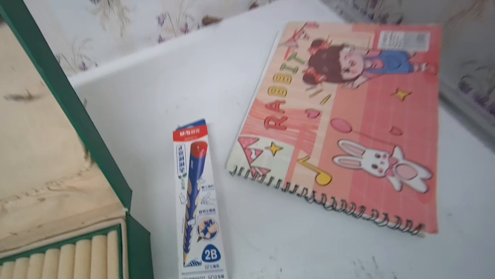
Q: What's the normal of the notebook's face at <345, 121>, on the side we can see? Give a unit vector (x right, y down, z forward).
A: x=0.02, y=-0.60, z=-0.80
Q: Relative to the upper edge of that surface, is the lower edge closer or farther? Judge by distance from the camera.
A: closer
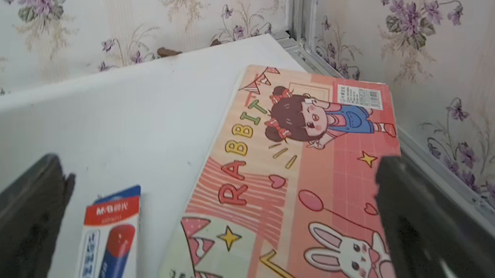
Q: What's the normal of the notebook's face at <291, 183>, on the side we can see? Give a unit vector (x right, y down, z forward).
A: x=0.01, y=-0.73, z=-0.69
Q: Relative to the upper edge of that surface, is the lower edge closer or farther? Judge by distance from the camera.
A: closer
